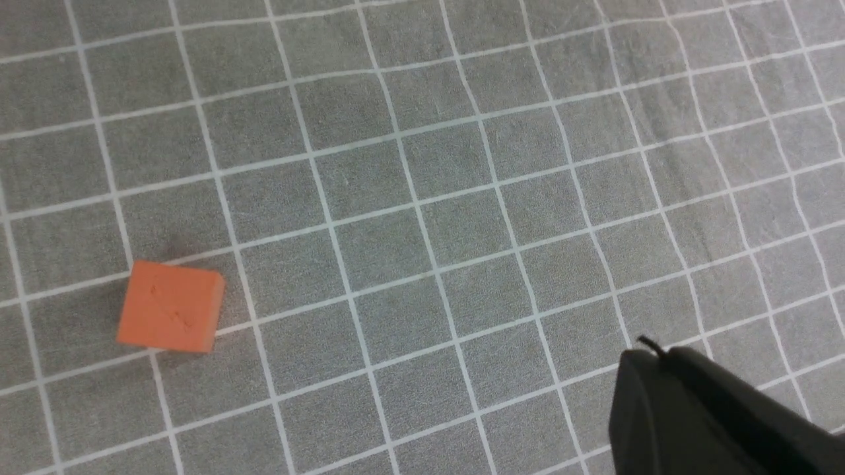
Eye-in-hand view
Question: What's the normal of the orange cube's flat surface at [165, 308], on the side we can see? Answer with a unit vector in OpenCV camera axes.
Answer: (0.23, -0.17, -0.96)

